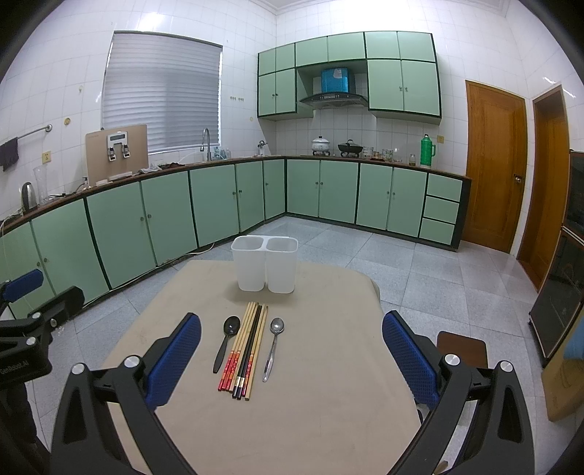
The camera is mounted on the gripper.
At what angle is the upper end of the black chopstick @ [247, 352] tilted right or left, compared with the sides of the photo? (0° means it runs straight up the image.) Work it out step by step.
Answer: Ends: upper [260, 305]; lower [235, 398]
Result: Right by 15 degrees.
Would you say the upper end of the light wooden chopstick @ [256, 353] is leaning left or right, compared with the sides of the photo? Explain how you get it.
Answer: Ends: upper [266, 305]; lower [246, 400]
Result: Right.
